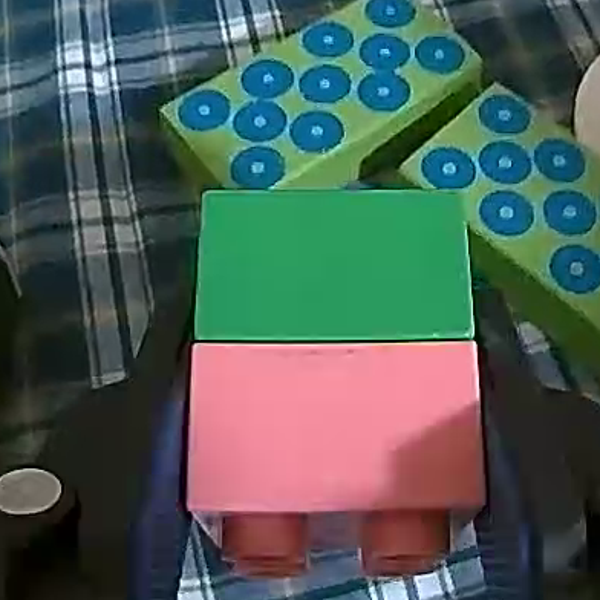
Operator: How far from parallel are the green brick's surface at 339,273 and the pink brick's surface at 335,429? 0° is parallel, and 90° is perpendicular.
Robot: 4°.
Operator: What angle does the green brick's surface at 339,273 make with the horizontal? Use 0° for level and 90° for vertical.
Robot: 4°.
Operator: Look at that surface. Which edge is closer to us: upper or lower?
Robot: The lower edge.
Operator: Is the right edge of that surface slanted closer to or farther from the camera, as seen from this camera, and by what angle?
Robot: Farther from the camera by 2°.
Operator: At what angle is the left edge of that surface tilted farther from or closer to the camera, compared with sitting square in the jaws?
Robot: 0°.
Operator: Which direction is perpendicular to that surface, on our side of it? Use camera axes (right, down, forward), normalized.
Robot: (-0.01, -0.38, -0.92)
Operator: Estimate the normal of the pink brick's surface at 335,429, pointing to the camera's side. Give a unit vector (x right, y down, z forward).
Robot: (-0.02, -0.31, -0.95)
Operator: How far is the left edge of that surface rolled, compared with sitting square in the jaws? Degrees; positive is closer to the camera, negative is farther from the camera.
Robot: -1
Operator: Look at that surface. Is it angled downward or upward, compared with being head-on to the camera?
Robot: Upward.
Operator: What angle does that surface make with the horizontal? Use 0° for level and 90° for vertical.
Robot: 8°.
